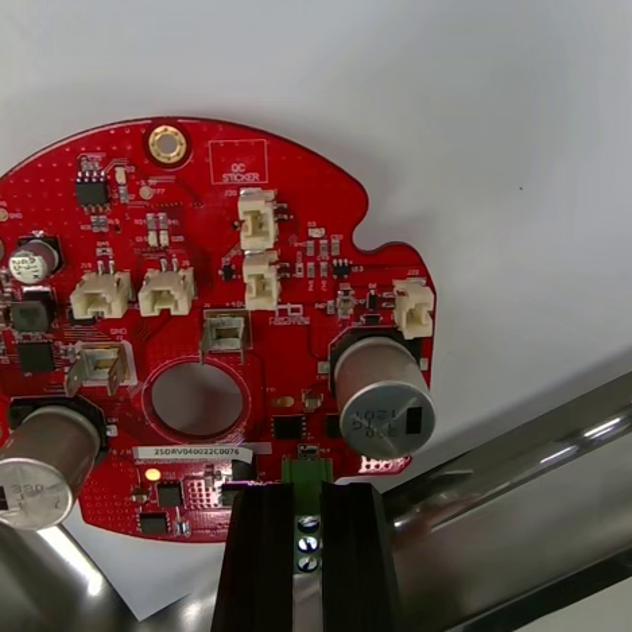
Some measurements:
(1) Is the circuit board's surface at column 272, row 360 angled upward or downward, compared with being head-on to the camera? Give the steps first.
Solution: Normal (right, down, forward): x=0.13, y=0.46, z=-0.88
Result: Downward.
